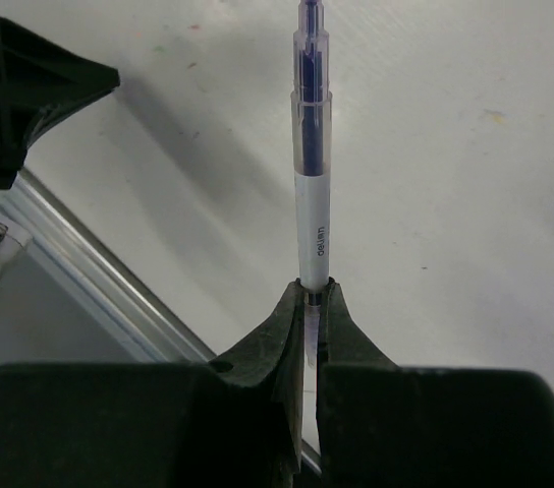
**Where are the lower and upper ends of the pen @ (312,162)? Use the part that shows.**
(313,305) and (311,0)

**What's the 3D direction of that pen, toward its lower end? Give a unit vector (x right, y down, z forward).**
[0.07, 0.73, 0.68]

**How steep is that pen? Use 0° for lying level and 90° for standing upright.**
18 degrees.

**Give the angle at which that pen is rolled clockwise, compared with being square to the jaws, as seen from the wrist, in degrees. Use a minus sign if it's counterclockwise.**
2

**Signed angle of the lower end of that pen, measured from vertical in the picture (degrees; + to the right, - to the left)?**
0

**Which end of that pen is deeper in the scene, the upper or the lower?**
Lower.

